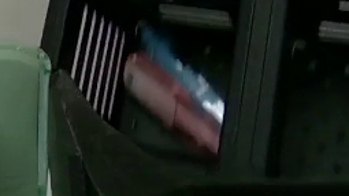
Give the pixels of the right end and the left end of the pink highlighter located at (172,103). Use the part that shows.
(221,150) and (126,60)

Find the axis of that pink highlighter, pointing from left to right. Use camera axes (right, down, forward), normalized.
(0.66, 0.63, -0.42)

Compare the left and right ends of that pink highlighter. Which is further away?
Left.

